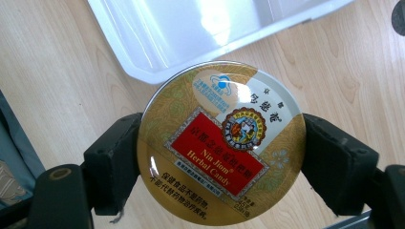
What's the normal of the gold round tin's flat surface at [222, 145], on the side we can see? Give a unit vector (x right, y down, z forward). [0.06, 0.16, -0.99]
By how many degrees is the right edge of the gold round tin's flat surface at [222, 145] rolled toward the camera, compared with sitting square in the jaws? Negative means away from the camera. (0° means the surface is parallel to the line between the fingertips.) -3
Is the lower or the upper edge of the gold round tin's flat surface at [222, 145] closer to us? upper
